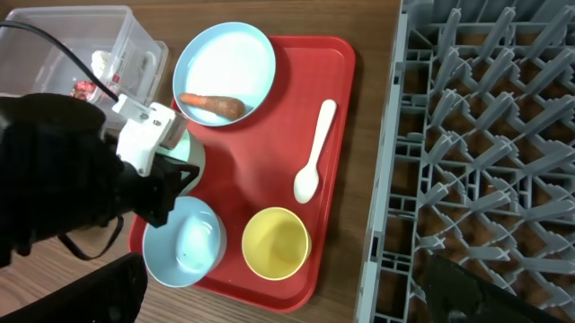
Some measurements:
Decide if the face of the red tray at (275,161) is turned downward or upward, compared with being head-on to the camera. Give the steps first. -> Normal (right, down, forward): x=-0.26, y=-0.28, z=-0.92
Result: Up.
